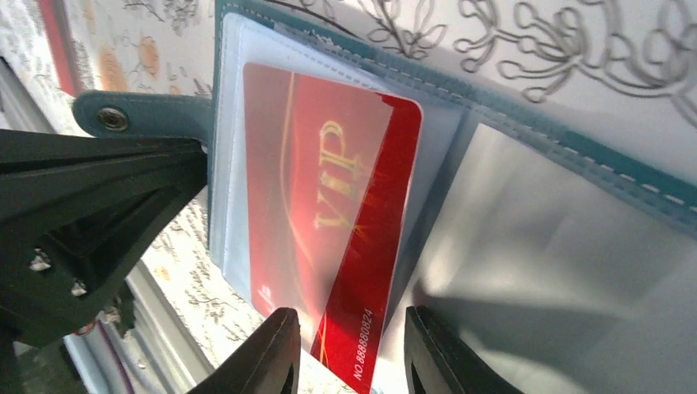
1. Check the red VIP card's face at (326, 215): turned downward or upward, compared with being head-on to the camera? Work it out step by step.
Normal (right, down, forward): [-0.61, 0.28, -0.74]
Result: Downward.
